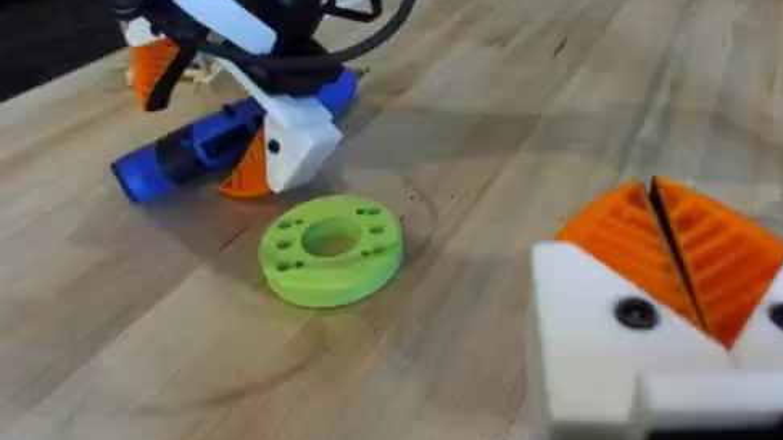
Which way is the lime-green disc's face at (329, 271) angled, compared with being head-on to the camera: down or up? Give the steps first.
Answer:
Normal (right, down, forward): [-0.08, -0.74, -0.67]
Result: up
